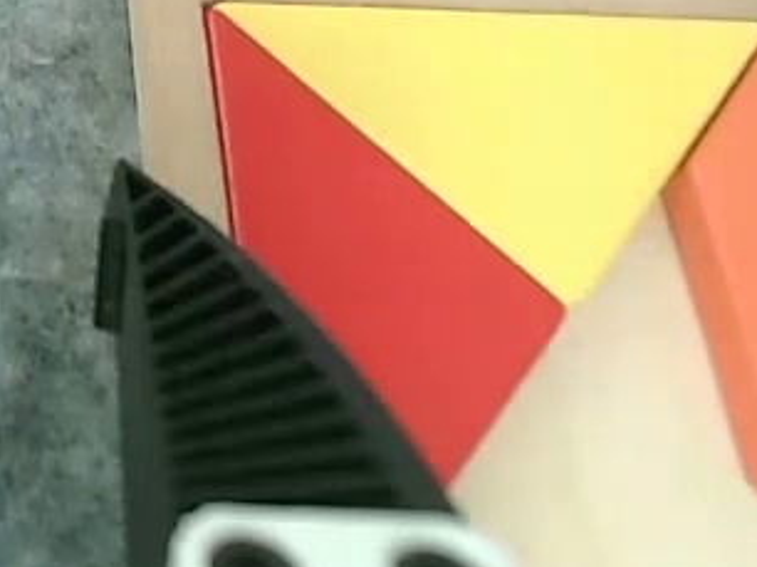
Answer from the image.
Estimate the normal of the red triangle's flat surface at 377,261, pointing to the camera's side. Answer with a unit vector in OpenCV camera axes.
(0.40, -0.30, -0.87)
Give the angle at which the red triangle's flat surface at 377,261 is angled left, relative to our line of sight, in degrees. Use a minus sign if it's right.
-25
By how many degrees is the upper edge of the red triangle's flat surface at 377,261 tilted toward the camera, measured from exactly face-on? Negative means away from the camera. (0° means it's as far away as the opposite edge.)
-20
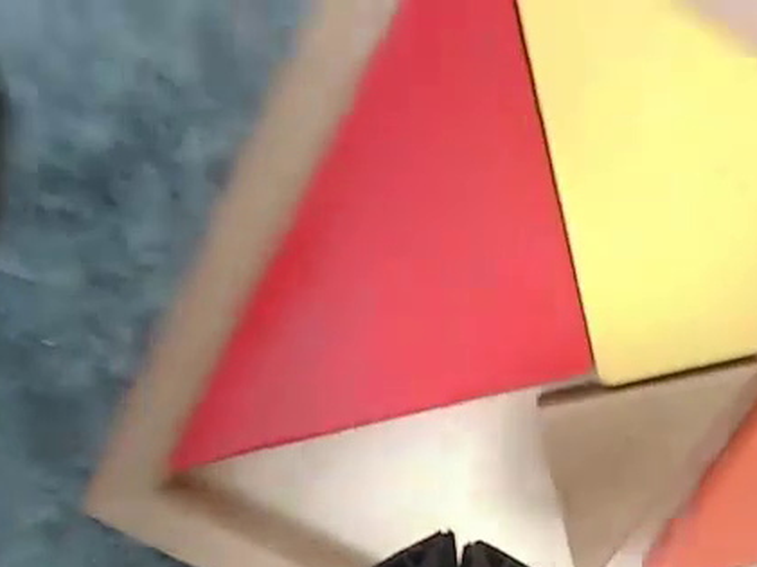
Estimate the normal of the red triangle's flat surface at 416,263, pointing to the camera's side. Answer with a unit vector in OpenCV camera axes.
(-0.19, 0.15, -0.97)
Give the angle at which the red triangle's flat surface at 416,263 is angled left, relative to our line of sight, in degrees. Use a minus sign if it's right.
9
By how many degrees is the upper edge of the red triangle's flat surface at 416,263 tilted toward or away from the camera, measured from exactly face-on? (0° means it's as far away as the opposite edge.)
toward by 8 degrees
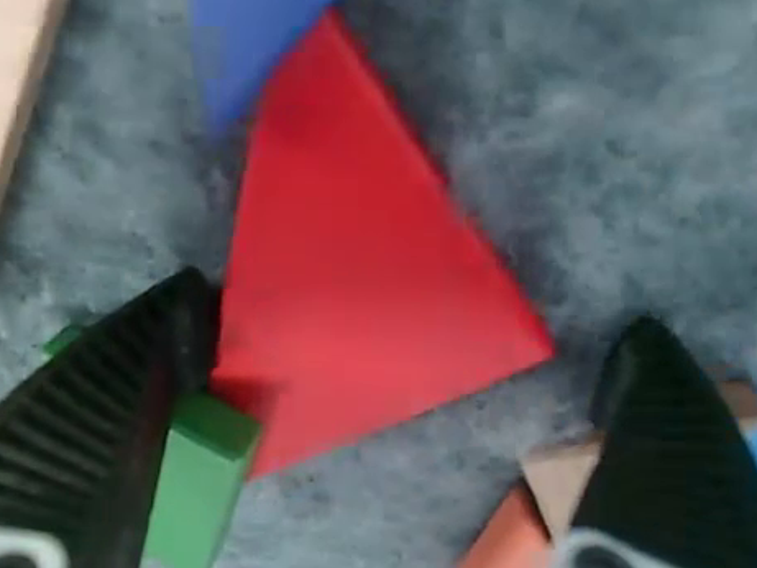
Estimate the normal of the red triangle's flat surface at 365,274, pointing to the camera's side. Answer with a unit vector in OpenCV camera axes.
(0.02, 0.66, -0.75)
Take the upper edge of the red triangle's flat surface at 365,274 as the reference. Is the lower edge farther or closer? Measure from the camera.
farther
